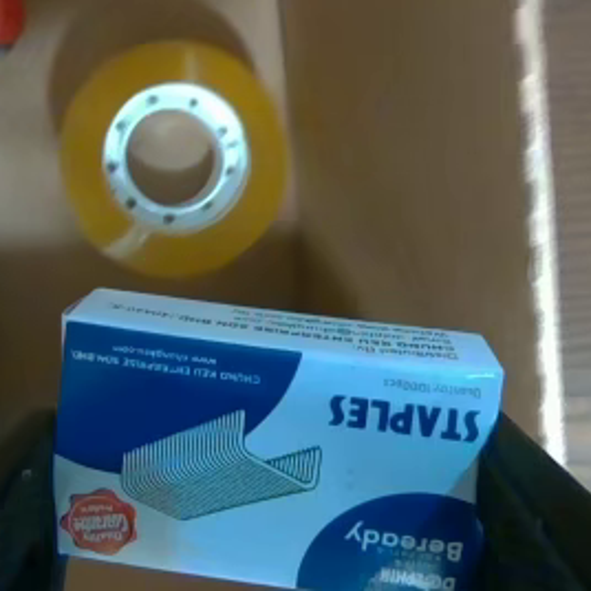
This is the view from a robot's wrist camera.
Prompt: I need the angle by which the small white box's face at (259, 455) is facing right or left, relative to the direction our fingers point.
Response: 3 degrees left

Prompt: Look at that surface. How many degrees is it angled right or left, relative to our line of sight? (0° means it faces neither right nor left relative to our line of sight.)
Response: 3 degrees left

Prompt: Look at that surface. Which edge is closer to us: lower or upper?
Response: upper

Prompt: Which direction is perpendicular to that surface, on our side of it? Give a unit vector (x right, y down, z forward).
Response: x=0.00, y=0.25, z=-0.97

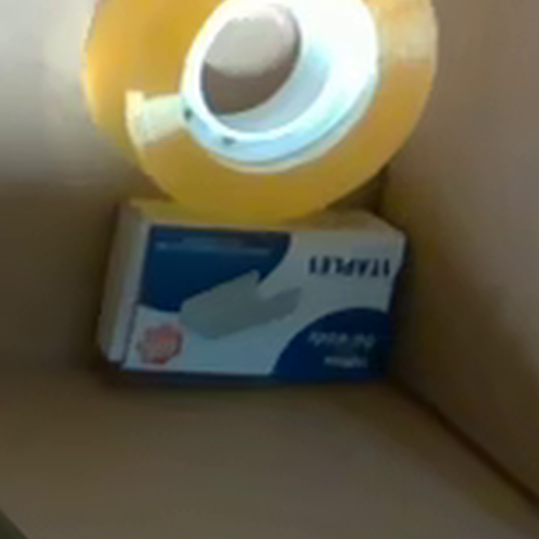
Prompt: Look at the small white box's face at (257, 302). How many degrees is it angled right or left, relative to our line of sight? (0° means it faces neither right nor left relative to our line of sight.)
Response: 30 degrees right

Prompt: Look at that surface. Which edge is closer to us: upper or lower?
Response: upper

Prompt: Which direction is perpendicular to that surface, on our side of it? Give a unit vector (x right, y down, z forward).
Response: x=0.47, y=0.38, z=-0.80

